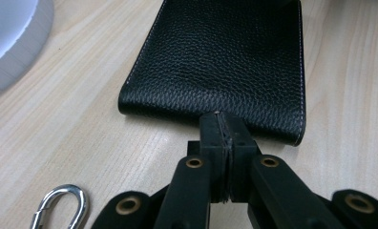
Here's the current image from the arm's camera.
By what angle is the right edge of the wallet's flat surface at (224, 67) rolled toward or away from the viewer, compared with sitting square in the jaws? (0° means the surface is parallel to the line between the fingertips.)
2 deg toward.
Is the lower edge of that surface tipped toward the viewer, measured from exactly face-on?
Yep.
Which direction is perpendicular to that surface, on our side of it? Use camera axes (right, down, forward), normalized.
(-0.09, -0.43, -0.90)
